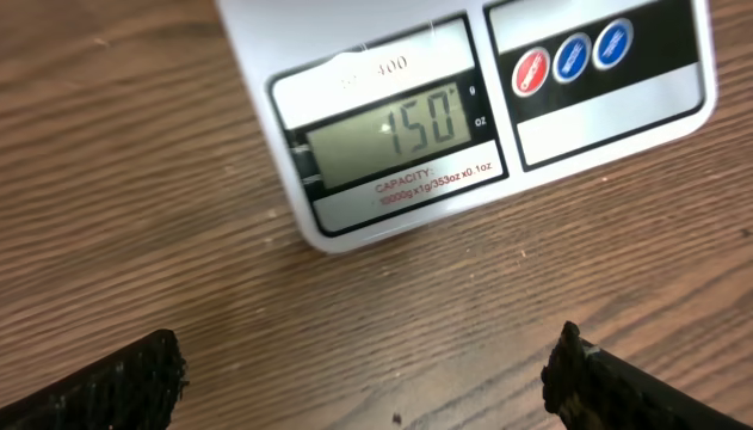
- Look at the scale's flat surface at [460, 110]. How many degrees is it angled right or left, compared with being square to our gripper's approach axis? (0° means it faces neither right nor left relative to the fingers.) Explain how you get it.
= Normal (right, down, forward): (0.07, 0.19, -0.98)
Fingers: (0.00, -0.44, 0.90)
Result: Right by 4 degrees.
